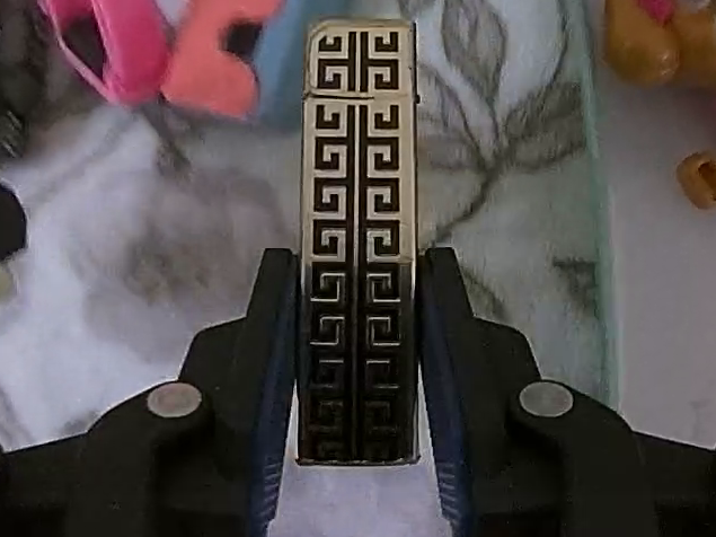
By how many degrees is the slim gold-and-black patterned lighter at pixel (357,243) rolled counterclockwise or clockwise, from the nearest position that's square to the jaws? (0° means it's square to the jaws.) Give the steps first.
Ends: upper (358,18); lower (356,467)
Axis, lower to upper (right, down, forward): x=0.00, y=-1.00, z=0.10
Fingers: x=-0.01, y=-0.50, z=0.87
Result: 0 deg
